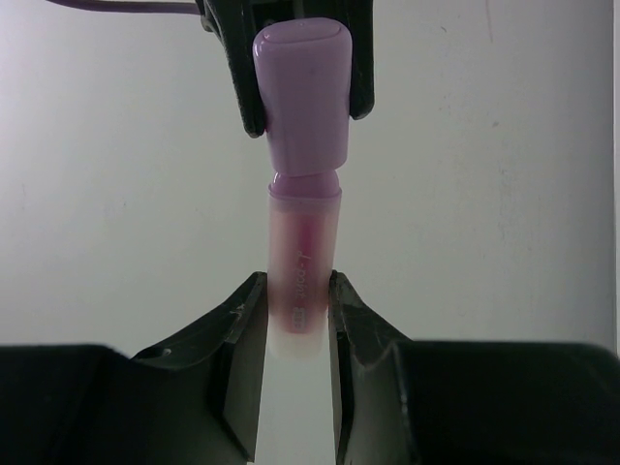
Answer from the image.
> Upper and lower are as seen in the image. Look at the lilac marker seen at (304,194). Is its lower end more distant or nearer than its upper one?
More distant.
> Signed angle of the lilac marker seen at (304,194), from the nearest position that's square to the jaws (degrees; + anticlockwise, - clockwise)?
-2
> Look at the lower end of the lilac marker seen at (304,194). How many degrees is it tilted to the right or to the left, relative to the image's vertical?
1 degree left.
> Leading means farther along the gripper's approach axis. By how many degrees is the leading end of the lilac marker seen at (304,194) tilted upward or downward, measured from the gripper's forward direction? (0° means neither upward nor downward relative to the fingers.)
69 degrees up.
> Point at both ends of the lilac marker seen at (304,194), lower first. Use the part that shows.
(301,355) and (308,18)
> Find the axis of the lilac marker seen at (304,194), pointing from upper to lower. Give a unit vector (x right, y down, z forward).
x=-0.03, y=0.87, z=0.49
